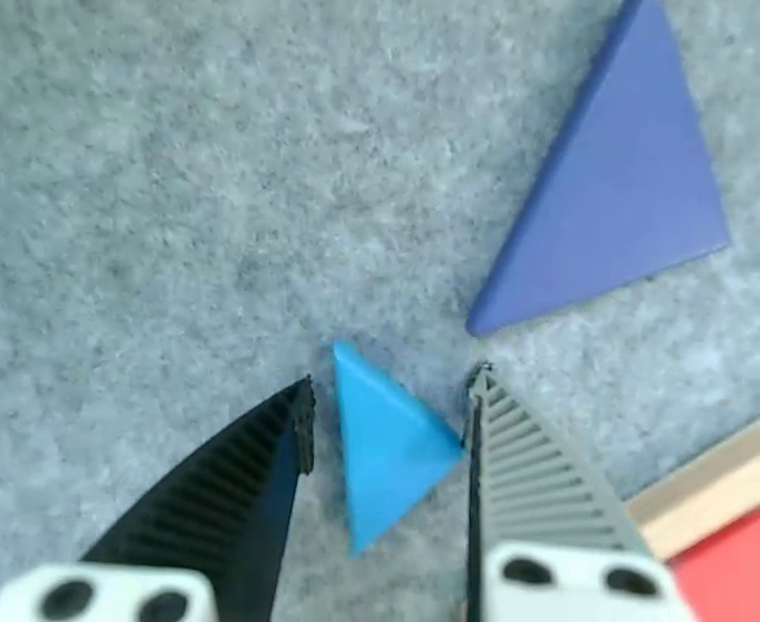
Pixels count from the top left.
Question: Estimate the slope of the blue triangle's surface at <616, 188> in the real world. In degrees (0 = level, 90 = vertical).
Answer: 0°.

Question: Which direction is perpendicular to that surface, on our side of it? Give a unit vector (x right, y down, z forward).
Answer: [0.01, 0.30, -0.95]

